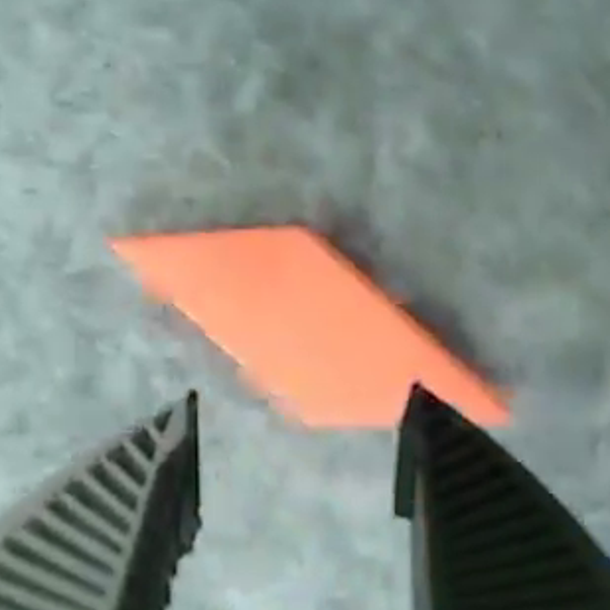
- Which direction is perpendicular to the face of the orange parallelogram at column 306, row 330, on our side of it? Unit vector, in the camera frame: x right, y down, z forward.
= (-0.18, 0.29, -0.94)
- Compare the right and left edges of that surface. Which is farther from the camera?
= left
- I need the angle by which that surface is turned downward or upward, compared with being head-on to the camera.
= 19° down
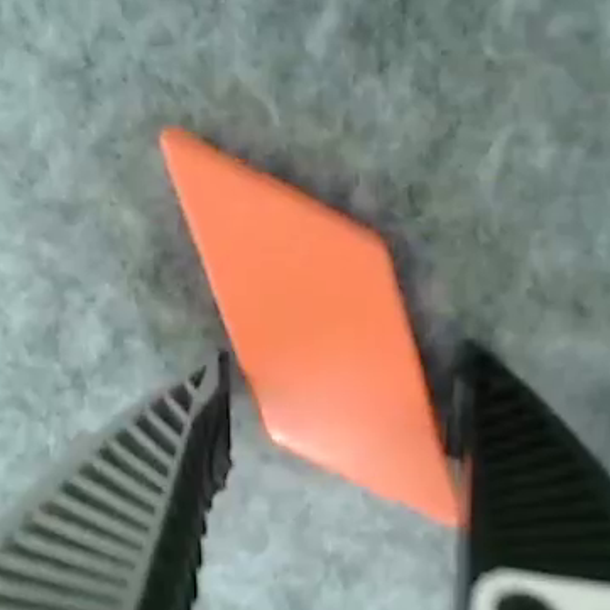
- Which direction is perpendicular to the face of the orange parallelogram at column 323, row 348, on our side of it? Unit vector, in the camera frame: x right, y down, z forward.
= (-0.15, 0.41, -0.90)
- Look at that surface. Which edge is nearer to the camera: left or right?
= right
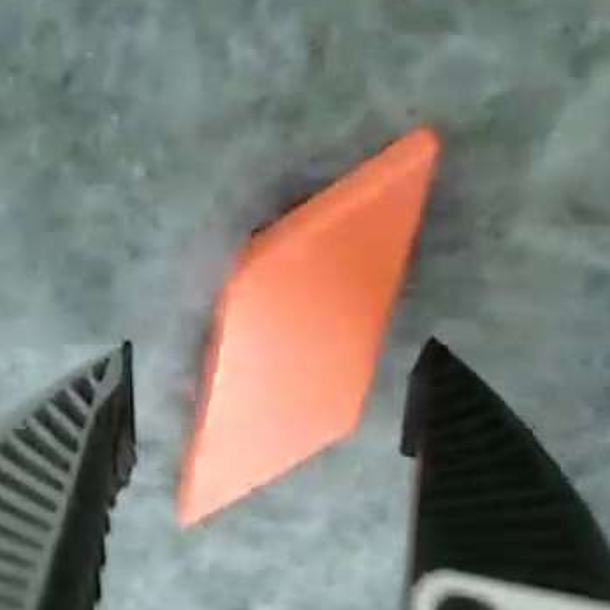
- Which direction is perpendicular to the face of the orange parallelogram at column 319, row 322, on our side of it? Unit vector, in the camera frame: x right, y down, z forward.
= (0.12, 0.43, -0.90)
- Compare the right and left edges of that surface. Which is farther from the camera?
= right
